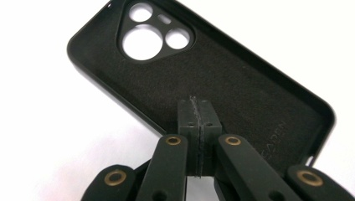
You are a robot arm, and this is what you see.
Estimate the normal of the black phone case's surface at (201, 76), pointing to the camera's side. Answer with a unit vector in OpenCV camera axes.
x=0.05, y=-0.27, z=-0.96
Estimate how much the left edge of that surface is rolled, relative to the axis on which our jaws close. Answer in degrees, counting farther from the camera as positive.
-2
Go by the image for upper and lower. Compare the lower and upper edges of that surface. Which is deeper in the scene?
the upper edge
